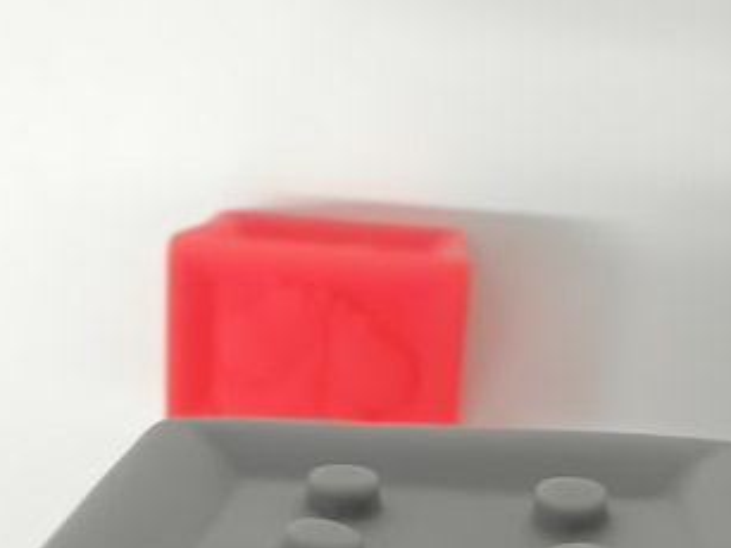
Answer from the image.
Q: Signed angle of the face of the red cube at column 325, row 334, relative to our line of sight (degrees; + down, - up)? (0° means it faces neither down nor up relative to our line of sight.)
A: 9
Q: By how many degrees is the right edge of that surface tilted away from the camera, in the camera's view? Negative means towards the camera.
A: -8
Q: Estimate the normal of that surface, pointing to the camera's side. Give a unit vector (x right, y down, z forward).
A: [-0.10, 0.10, -0.99]
